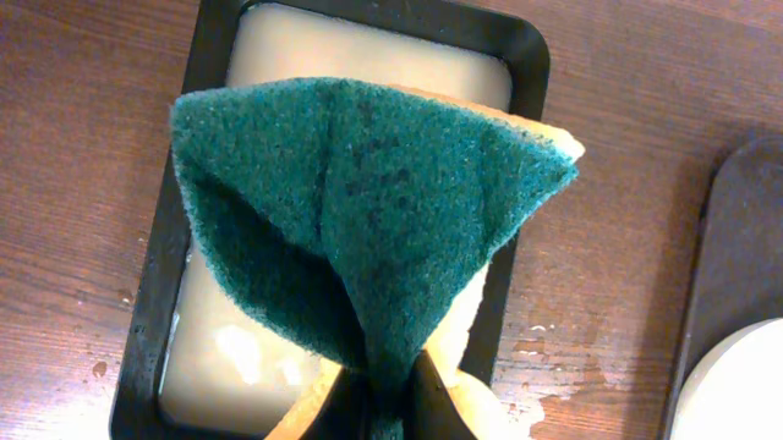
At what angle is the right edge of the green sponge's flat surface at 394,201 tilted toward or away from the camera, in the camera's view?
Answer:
0 degrees
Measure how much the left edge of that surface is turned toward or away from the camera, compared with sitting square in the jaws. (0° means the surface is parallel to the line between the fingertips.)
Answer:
0 degrees
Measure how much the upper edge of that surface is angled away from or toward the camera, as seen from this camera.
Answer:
3 degrees away from the camera
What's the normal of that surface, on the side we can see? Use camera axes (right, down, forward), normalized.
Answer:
[0.00, -0.01, -1.00]
